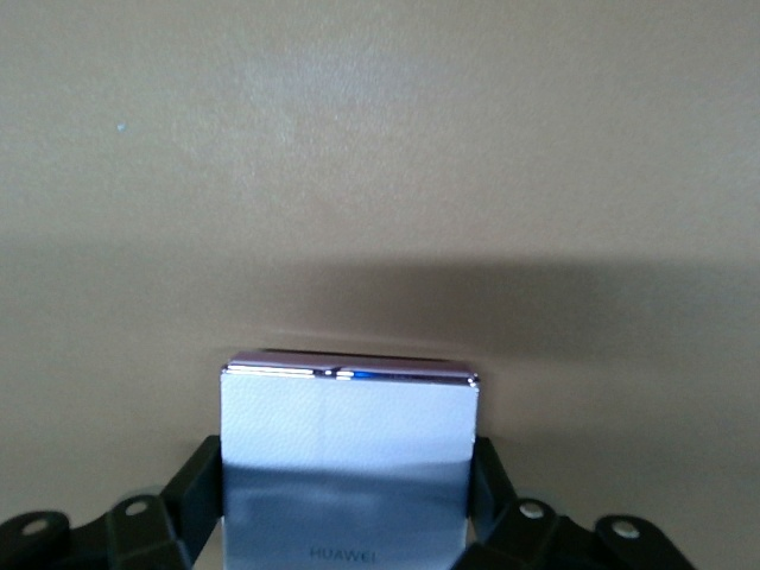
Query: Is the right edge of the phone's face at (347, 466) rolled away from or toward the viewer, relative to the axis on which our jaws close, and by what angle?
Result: toward by 2°
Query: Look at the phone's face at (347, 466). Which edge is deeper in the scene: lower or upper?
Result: lower
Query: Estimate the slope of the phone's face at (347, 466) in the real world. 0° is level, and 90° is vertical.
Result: 4°
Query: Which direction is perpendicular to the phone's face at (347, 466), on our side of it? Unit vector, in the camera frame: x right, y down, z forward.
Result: [-0.03, 0.10, -0.99]
